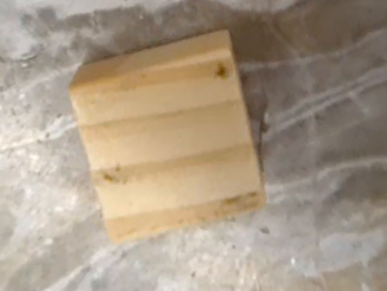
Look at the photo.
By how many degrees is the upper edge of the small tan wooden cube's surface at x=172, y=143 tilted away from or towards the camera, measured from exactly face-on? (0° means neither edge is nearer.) Towards by 19 degrees
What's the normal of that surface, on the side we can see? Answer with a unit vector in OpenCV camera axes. x=-0.02, y=0.33, z=-0.94
